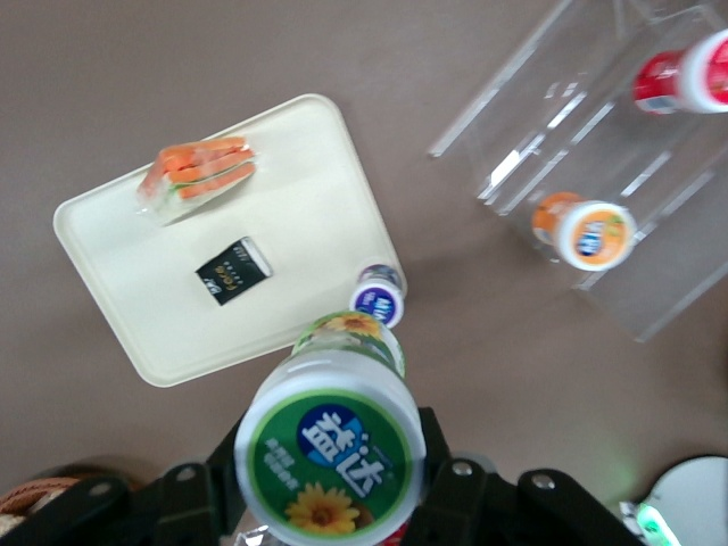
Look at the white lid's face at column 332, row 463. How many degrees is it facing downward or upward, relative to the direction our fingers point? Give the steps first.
Normal (right, down, forward): [-0.04, 0.13, -0.99]
Fingers: [0.02, -0.13, 0.99]
Result: 0 deg.
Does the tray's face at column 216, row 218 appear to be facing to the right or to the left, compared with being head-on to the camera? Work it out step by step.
Normal (right, down, forward): [-0.08, 0.29, -0.95]
Result: Left.
